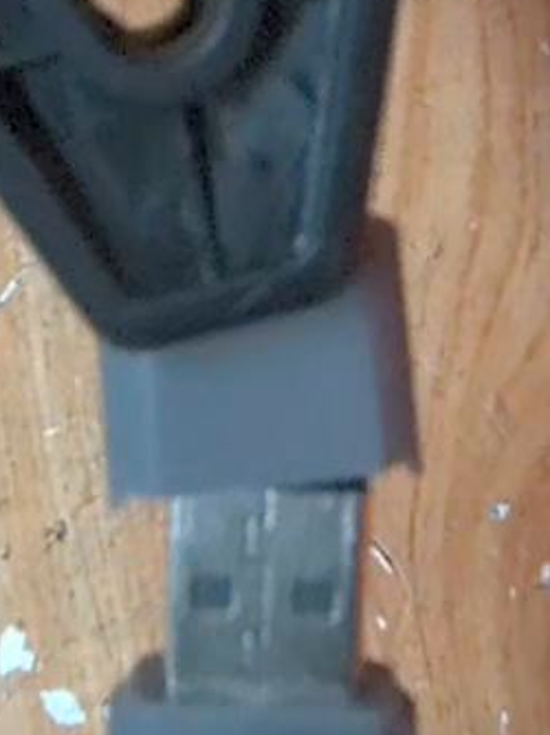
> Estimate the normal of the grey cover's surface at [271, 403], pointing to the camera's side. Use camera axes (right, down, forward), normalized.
(0.04, 0.23, -0.97)
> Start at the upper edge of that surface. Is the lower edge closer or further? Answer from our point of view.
further
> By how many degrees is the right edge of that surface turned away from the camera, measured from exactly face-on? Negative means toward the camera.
2
